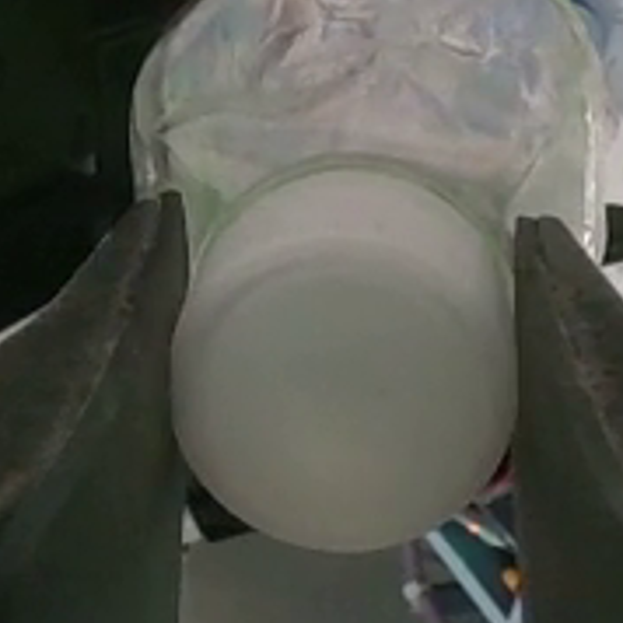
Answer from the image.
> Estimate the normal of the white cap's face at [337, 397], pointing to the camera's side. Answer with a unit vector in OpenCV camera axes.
(0.02, 0.33, -0.94)
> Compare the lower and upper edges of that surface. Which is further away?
The lower edge.
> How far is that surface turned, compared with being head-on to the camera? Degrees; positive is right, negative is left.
2
